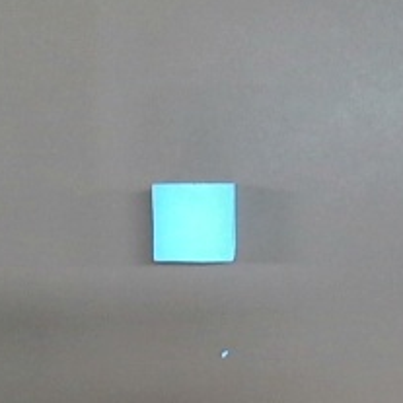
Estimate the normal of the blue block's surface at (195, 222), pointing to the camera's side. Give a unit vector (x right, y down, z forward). x=-0.09, y=0.00, z=-1.00
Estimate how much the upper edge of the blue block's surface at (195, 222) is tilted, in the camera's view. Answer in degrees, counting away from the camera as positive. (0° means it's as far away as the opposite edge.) -1
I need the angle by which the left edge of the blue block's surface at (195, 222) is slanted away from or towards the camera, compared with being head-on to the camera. 6° away
